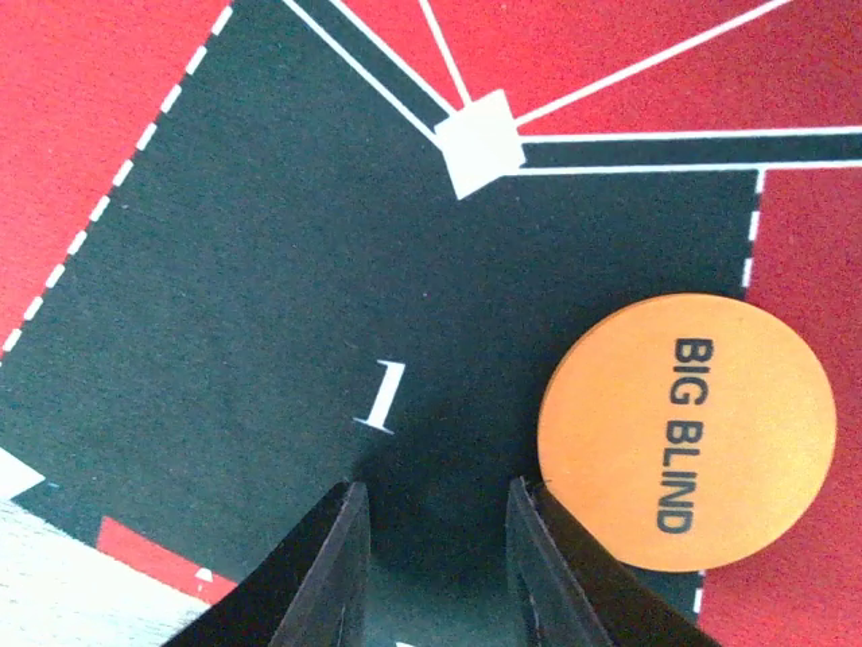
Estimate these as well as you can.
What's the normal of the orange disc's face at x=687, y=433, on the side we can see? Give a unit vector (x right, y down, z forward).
[-0.08, 0.19, -0.98]
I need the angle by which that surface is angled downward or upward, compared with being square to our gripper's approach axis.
up by 14 degrees
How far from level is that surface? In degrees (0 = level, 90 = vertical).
2 degrees
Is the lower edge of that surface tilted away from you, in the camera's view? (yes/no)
yes
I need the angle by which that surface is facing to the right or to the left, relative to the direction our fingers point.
left by 4 degrees
